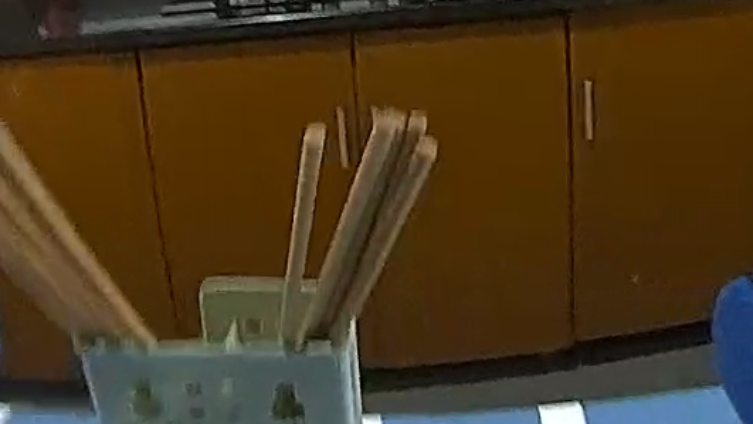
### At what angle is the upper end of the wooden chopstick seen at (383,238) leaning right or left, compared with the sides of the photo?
Right by 26 deg.

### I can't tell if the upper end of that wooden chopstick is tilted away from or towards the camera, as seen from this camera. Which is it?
Towards the camera.

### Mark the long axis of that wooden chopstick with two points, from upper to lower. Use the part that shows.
(432,137) and (333,340)

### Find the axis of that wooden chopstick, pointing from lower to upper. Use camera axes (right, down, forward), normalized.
x=0.31, y=-0.68, z=-0.66

